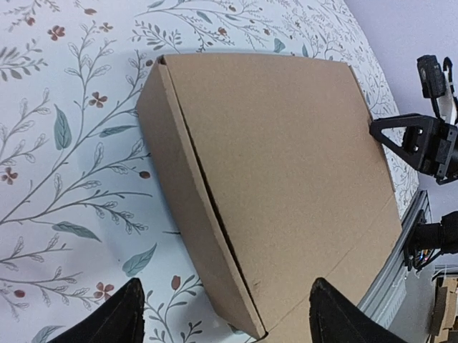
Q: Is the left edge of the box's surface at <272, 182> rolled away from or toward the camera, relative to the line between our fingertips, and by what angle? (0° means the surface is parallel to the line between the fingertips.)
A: 31 deg toward
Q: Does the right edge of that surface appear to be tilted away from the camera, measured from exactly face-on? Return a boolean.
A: true
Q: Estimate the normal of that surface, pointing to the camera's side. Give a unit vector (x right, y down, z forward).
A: x=0.52, y=-0.20, z=-0.83
